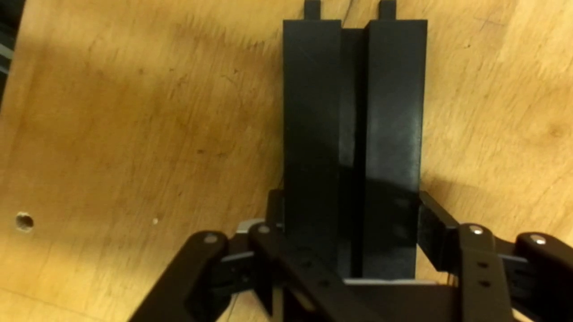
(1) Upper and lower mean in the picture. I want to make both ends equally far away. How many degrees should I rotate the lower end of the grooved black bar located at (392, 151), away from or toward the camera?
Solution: Turn it toward the camera by 7°
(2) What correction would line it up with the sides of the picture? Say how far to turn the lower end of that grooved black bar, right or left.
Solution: Turn it right by 2°
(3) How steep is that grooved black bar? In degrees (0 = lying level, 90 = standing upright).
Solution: 1°
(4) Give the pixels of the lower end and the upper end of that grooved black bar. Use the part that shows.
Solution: (387, 280) and (398, 18)
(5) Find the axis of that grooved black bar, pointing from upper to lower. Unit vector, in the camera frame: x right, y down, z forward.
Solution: x=0.00, y=0.99, z=0.14
